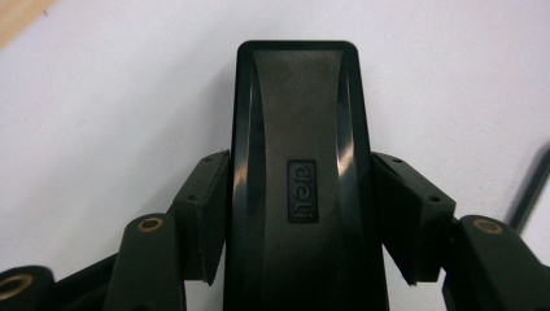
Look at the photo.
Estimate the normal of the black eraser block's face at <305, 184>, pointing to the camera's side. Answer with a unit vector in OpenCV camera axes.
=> x=-0.02, y=-0.22, z=-0.98
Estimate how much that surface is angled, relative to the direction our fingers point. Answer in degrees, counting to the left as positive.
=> 1
